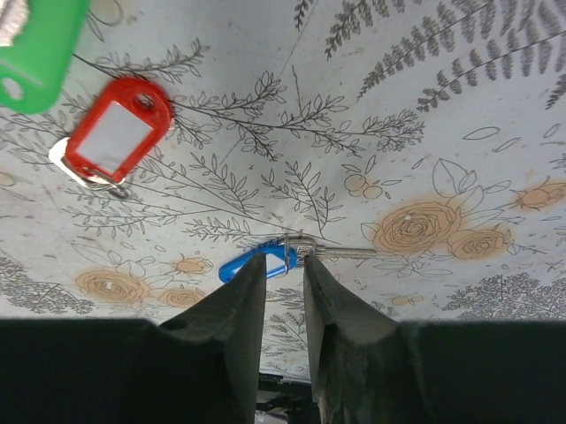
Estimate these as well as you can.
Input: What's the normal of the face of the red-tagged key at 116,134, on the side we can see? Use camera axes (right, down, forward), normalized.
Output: (0.03, 0.72, -0.69)
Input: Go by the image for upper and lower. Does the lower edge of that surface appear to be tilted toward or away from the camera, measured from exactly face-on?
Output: away
